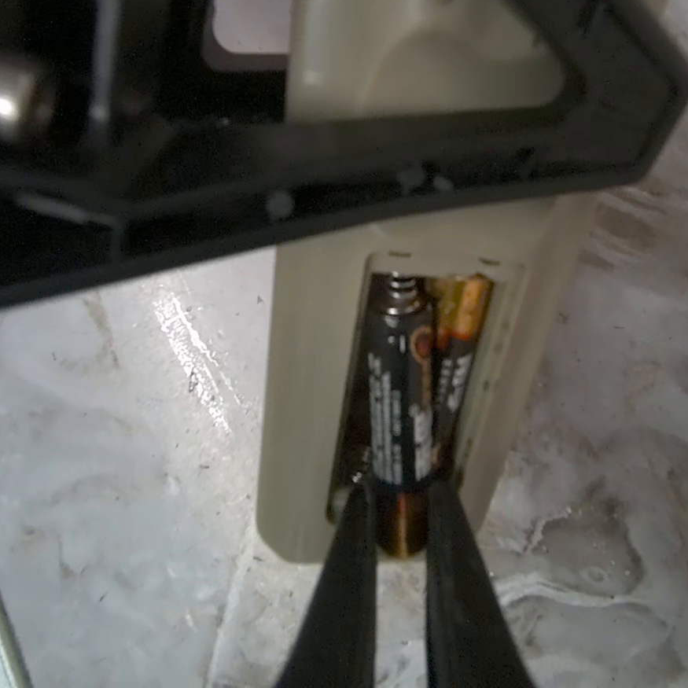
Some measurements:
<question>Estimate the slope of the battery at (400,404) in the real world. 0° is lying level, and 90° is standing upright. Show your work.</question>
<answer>Ends: upper (399,274); lower (401,556)
Axis, lower to upper (right, down, forward): x=-0.04, y=-0.89, z=-0.45
Up: x=-0.08, y=0.14, z=-0.99
Result: 19 degrees</answer>
